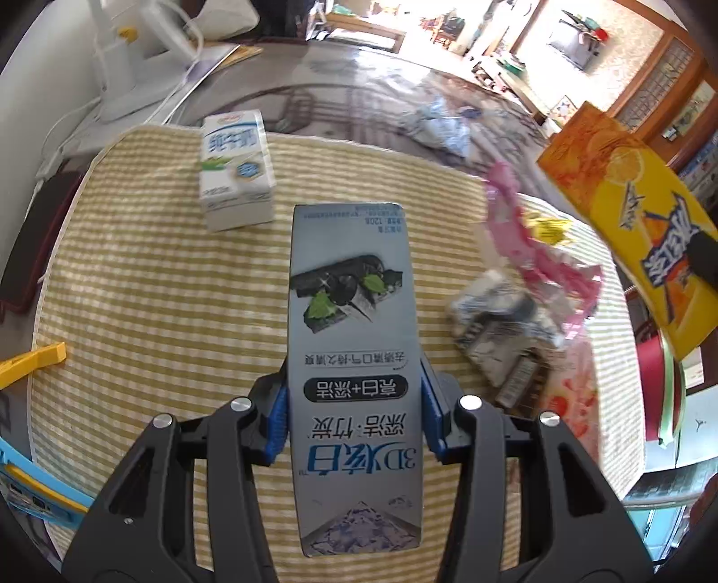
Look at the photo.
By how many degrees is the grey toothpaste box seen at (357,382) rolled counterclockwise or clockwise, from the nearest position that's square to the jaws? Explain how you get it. Ends: upper (350,202); lower (365,556)
Axis, lower to upper (right, down, forward): (-0.04, -0.95, 0.32)
Fingers: (-0.02, -0.30, 0.95)
Result: 3 degrees counterclockwise
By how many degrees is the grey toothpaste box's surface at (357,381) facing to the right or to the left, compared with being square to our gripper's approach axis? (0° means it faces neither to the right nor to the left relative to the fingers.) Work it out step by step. Normal (right, down, forward): (0.08, -0.32, -0.95)
Fingers: (-0.02, -0.30, 0.95)
Result: 4 degrees to the right
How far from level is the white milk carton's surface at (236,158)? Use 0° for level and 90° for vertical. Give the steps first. Normal (right, down, forward): (0.26, -0.39, -0.88)
Up: (0.24, -0.38, -0.89)
Result: 1 degree
